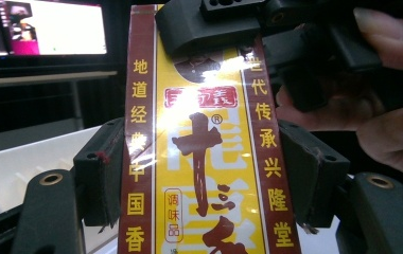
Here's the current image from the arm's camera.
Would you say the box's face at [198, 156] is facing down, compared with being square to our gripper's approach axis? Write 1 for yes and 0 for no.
0
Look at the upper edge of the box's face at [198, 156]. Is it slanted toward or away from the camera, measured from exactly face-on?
Away
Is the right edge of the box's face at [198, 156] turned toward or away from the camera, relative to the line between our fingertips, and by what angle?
0 deg
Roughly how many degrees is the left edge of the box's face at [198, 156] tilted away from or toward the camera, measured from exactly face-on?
5 deg toward
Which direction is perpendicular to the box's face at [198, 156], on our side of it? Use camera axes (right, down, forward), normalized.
(0.09, -0.35, -0.93)
